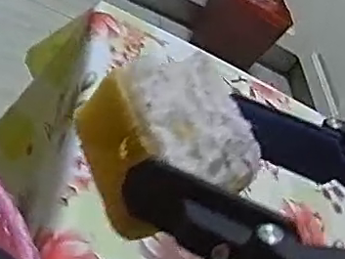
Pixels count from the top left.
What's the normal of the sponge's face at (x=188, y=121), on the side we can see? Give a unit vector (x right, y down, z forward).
x=0.69, y=-0.48, z=-0.54
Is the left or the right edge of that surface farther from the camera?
right
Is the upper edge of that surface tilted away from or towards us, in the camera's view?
away
